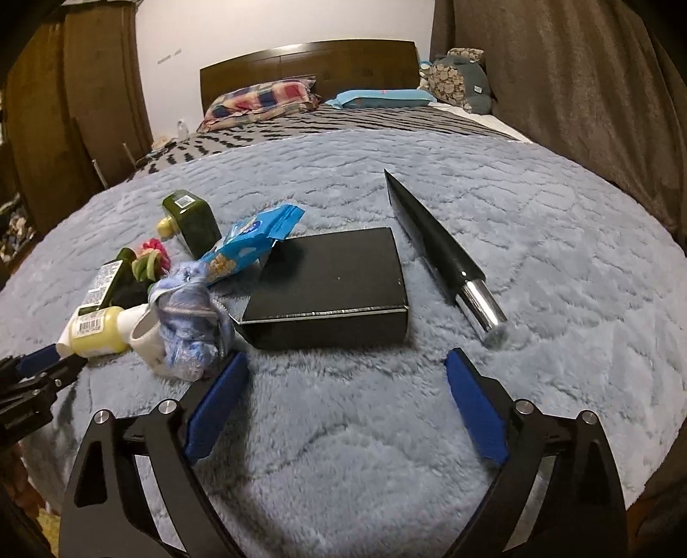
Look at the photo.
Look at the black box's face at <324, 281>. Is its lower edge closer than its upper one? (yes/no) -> yes
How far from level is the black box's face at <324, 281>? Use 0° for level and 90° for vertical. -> 4 degrees
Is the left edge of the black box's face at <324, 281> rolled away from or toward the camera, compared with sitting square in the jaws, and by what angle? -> 8 degrees away
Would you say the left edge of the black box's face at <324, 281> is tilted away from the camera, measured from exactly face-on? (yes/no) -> yes
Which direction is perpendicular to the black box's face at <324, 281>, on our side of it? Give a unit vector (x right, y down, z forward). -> x=-0.14, y=-0.75, z=-0.65
